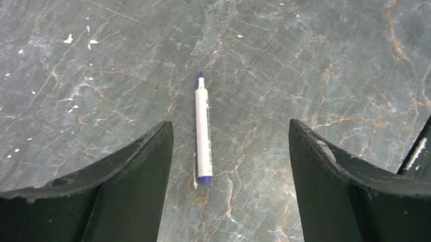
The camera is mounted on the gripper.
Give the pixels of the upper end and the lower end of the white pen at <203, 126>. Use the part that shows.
<200, 72> and <205, 184>
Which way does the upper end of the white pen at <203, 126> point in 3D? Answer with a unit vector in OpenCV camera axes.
[-0.06, -0.97, 0.23]
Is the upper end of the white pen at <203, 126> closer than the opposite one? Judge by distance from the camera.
nope
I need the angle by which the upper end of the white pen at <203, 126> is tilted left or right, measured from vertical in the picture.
left by 3°
